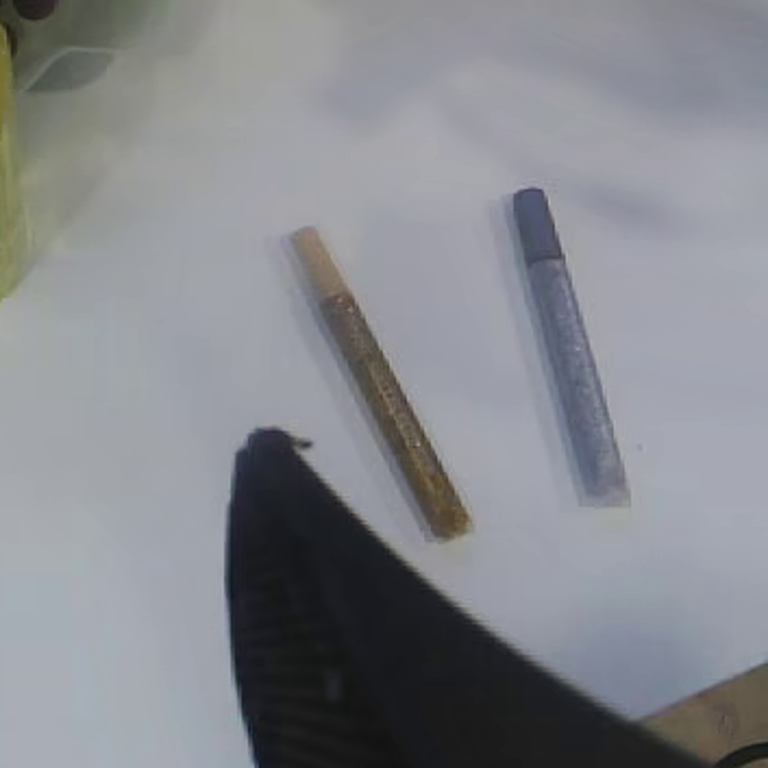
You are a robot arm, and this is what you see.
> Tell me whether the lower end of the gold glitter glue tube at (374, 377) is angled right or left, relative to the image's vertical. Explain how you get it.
Ends: lower (456, 536); upper (300, 231)
Result: Right
